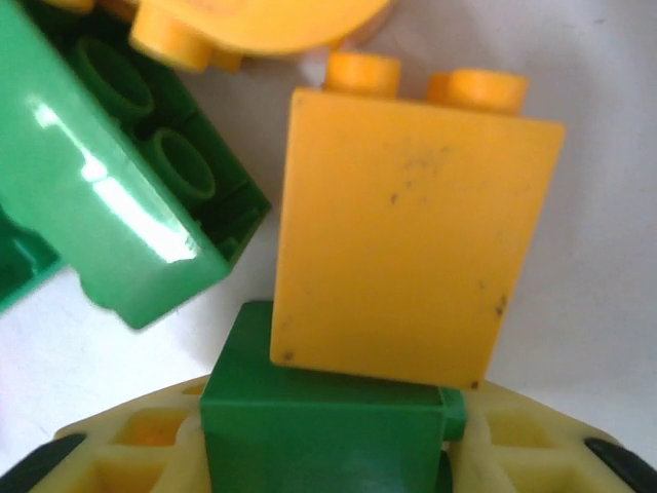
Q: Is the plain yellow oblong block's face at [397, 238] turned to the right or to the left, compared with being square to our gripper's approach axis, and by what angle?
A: 3° left
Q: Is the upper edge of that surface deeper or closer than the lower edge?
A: closer
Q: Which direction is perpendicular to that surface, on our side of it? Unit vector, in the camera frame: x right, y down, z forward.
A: [-0.06, 0.38, -0.92]
